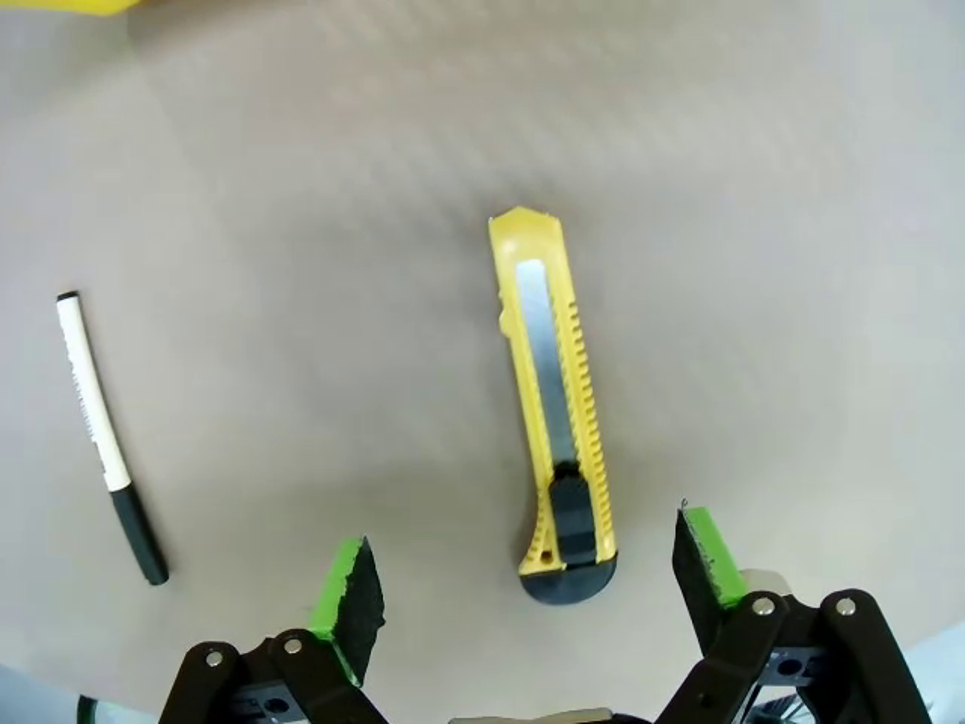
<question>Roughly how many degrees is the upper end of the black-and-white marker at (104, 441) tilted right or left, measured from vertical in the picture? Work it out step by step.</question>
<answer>Ends: upper (65, 293); lower (161, 583)
Result: left by 18 degrees</answer>
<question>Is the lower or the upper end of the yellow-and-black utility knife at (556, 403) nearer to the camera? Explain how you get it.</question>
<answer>Ends: upper (517, 207); lower (589, 600)
Axis, lower to upper (right, down, forward): (-0.21, -0.96, -0.19)
Result: upper</answer>
